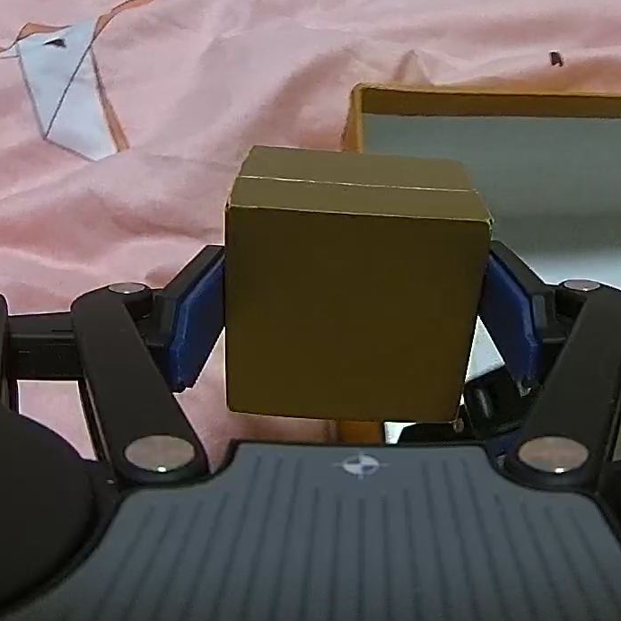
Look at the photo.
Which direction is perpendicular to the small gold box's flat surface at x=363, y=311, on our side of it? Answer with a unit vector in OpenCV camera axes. [-0.06, 0.55, -0.83]
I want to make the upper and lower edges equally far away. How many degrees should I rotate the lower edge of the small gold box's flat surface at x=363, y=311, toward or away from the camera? Turn it 33 degrees toward the camera
